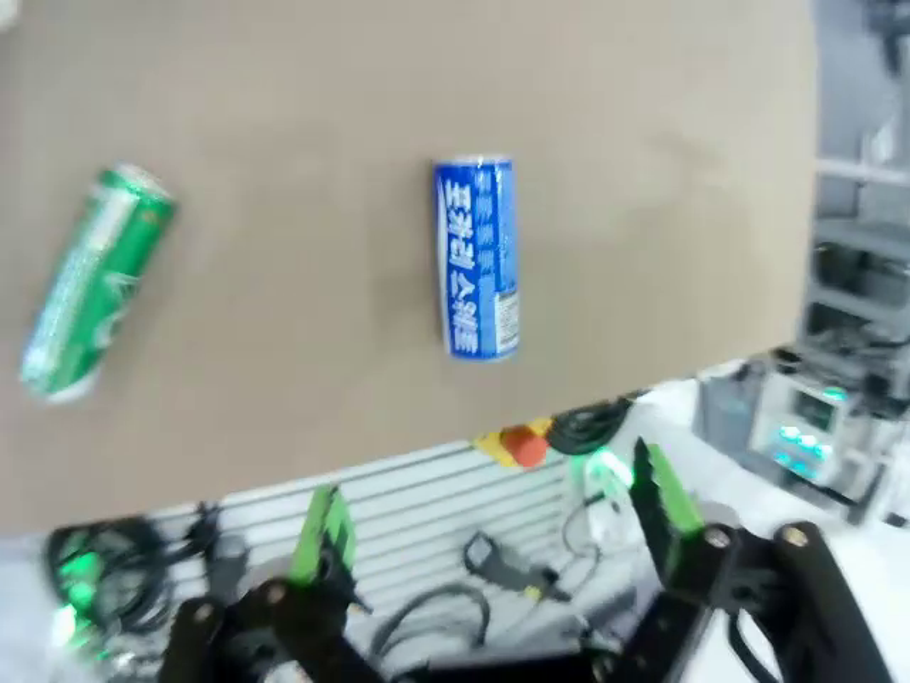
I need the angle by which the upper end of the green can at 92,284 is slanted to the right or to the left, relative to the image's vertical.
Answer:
23° to the right
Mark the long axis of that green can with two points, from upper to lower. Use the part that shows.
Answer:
148,172 and 49,401
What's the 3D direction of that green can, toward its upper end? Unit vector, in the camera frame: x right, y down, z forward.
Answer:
[0.52, -0.86, -0.03]
